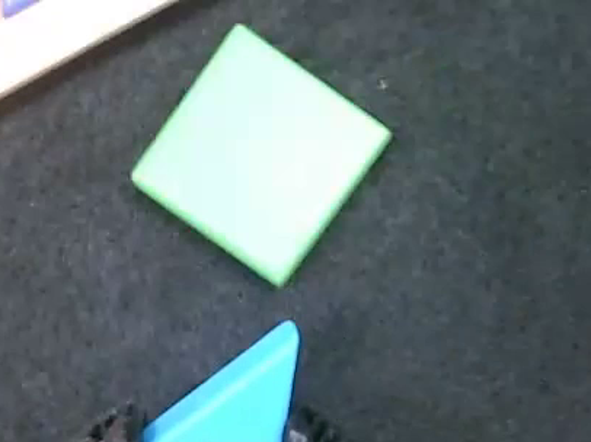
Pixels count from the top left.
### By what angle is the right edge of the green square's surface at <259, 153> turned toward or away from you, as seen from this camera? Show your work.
Normal (right, down, forward): [0.15, 0.17, -0.97]
Result: Away by 5 deg

